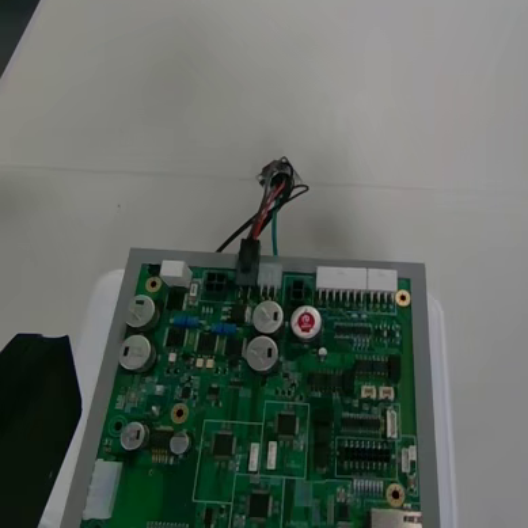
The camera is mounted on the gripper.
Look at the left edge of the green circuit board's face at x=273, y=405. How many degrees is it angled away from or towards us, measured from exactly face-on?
Away by 5 degrees.

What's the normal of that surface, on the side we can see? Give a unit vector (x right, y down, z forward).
[-0.10, -0.28, -0.95]

